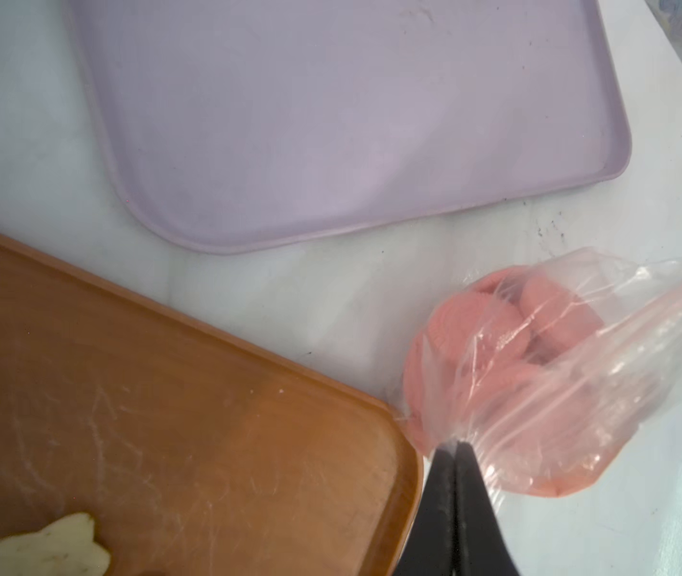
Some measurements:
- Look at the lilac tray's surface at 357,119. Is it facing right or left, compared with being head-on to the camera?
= Right
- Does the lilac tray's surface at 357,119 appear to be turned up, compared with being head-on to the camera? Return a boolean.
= True
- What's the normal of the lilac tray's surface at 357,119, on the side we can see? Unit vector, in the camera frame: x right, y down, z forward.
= x=0.12, y=-0.08, z=-0.99
